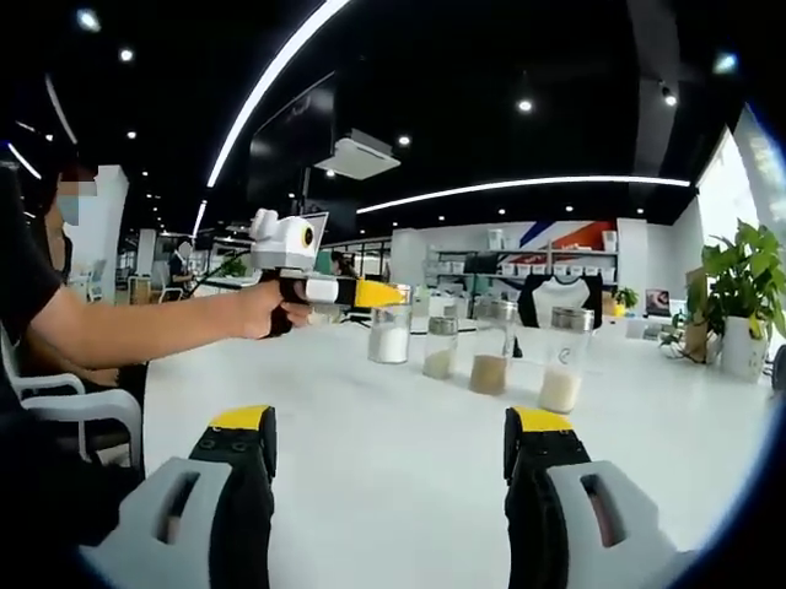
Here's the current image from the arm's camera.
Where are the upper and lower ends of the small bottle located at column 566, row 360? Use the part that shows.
column 573, row 308 and column 555, row 412

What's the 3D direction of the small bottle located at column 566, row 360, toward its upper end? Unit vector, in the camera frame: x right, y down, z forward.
[0.06, -1.00, -0.02]

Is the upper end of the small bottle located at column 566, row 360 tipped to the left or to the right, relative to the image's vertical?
To the right.

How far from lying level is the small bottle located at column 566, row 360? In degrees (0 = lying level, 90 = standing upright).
89°.

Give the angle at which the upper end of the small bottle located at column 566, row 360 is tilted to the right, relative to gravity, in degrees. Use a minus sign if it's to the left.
-1

